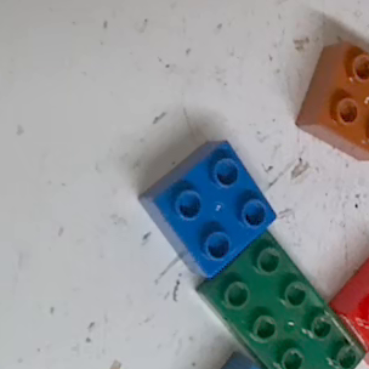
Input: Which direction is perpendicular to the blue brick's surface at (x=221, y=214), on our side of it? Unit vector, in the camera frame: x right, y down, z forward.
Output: (0.27, 0.03, -0.96)
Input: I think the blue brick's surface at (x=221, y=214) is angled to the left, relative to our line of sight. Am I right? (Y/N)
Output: N
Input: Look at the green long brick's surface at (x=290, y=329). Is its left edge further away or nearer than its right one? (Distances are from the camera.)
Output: nearer
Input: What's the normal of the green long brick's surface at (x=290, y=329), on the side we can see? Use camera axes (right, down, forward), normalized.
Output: (0.29, 0.02, -0.96)
